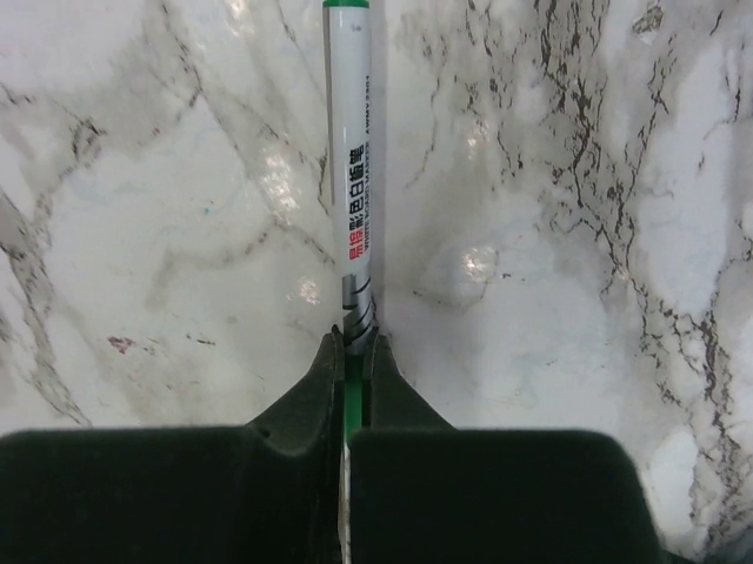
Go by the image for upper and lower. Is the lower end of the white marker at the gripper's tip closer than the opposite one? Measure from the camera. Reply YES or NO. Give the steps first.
Ends: lower <357, 354>; upper <345, 0>
Axis, upper to lower (right, down, forward): [0.01, 0.90, 0.44]
Result: NO
